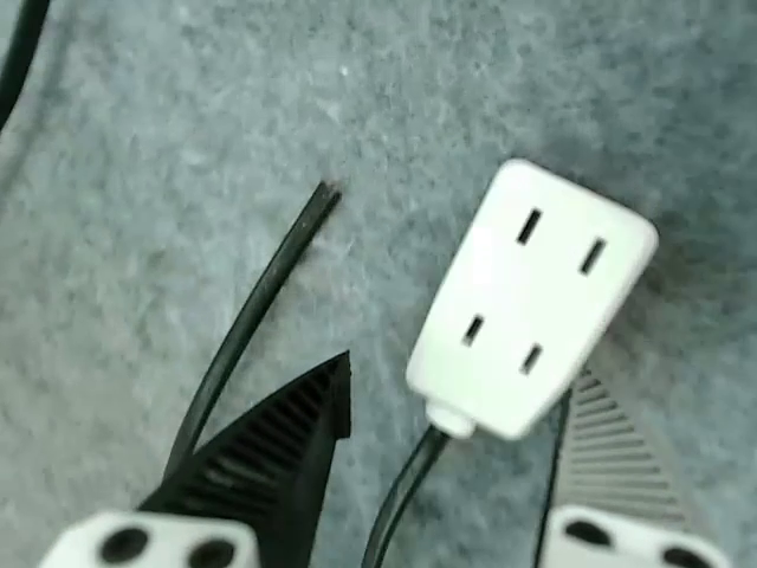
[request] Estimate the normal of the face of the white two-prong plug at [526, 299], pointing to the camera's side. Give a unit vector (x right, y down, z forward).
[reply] (-0.27, 0.25, -0.93)
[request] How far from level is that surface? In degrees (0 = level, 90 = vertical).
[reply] 8 degrees
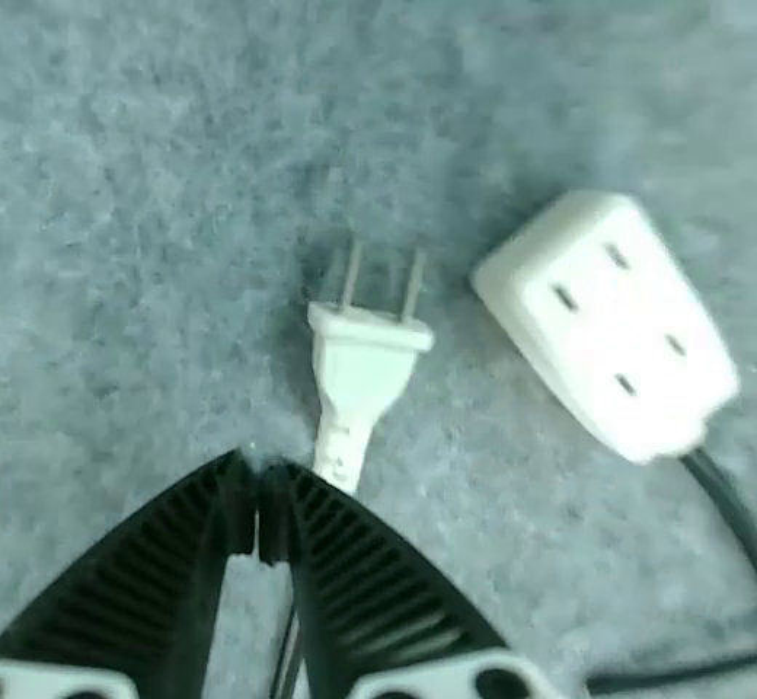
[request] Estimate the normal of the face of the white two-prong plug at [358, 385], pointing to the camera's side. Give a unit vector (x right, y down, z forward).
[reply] (0.19, 0.26, -0.95)
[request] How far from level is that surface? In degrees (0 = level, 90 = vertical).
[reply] 5 degrees
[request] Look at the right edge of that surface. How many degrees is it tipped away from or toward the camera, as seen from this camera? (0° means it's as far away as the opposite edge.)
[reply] away by 10 degrees
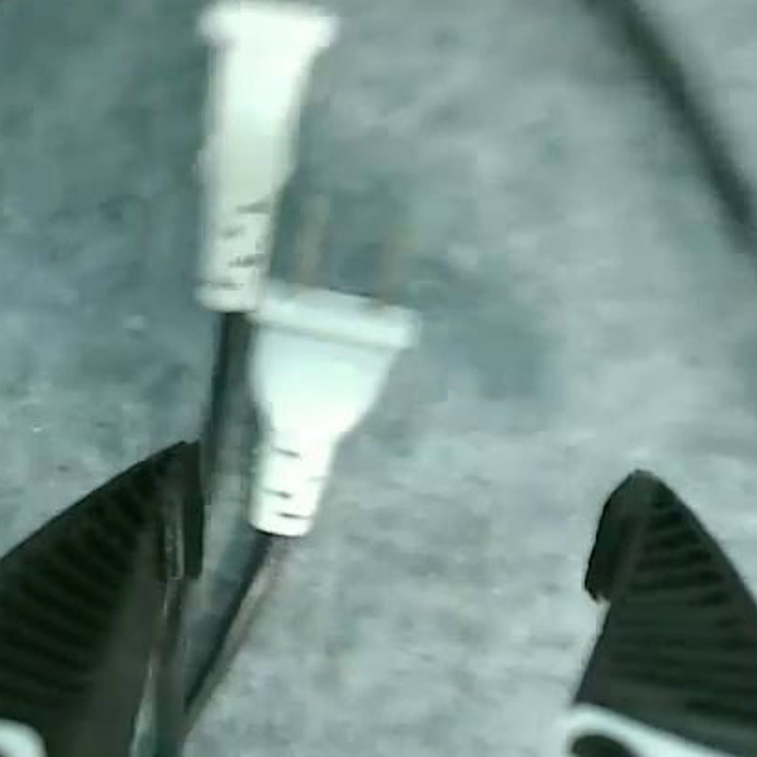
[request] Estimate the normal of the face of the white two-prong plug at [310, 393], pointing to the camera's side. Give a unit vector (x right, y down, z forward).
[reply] (0.08, 0.37, -0.92)
